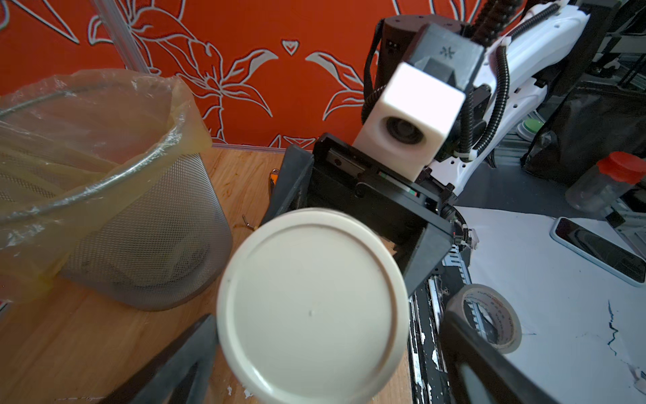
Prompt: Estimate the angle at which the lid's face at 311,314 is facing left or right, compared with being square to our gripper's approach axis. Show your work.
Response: Normal (right, down, forward): [-0.03, -0.05, -1.00]
Fingers: [0.01, -0.47, 0.88]
Result: 1° left

